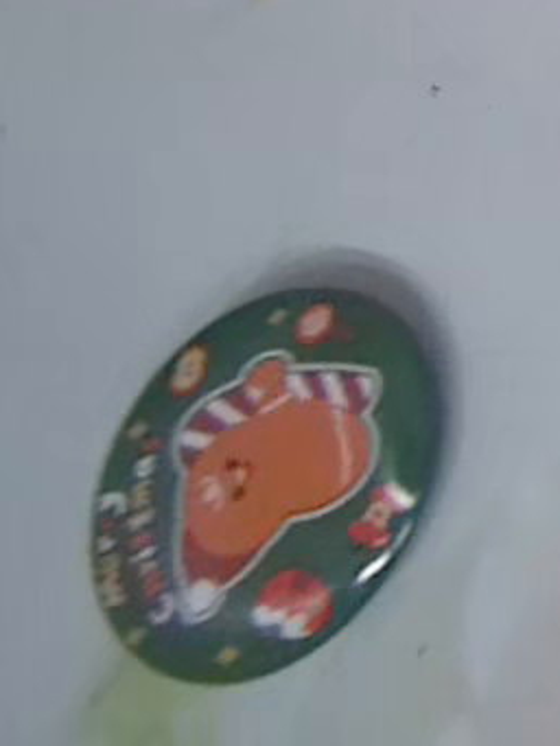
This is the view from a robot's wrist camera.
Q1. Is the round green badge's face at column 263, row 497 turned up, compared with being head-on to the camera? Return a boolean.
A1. false

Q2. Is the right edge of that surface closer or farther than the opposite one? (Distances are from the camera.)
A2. closer

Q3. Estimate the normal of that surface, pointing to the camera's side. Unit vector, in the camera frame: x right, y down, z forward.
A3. (-0.68, 0.12, -0.72)

